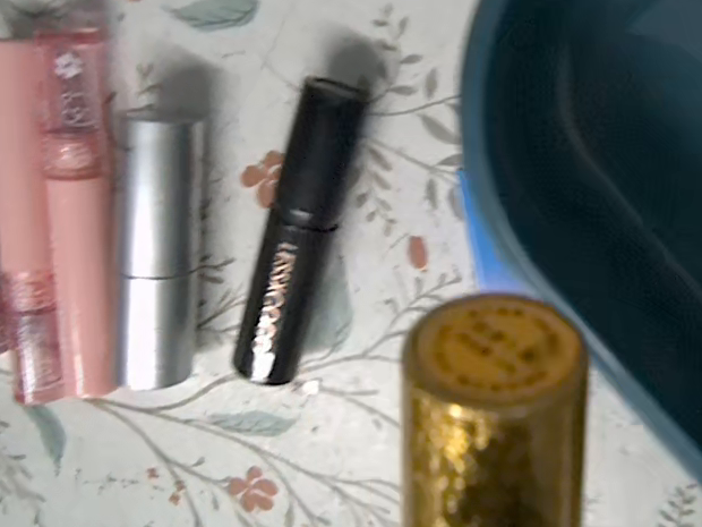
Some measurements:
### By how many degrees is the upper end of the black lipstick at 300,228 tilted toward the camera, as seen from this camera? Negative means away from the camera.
19

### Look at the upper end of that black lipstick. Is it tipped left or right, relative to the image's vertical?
Right

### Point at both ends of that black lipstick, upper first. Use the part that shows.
340,82 and 257,381

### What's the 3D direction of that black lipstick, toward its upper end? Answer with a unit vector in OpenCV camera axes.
(0.27, -0.90, -0.34)

